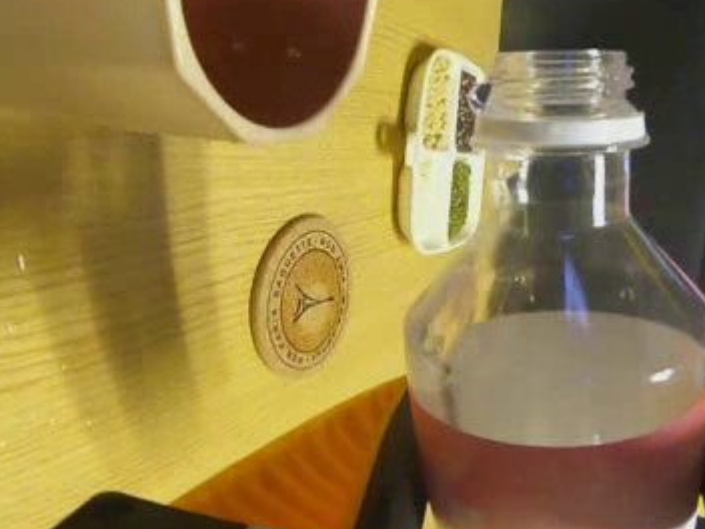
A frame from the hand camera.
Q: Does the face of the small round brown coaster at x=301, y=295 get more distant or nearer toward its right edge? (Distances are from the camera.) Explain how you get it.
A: Normal (right, down, forward): (0.86, 0.05, -0.51)
Result: More distant
